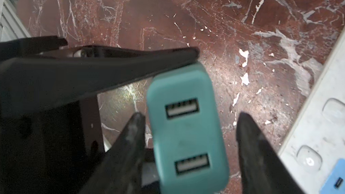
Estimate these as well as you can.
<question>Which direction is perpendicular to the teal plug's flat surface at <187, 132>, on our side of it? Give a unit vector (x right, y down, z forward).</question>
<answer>[-0.03, 0.24, -0.97]</answer>
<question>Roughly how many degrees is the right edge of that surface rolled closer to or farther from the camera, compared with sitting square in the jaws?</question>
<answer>Farther from the camera by 1°</answer>
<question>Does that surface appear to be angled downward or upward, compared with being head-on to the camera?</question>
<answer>Downward</answer>
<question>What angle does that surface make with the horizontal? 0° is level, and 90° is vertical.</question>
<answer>38°</answer>
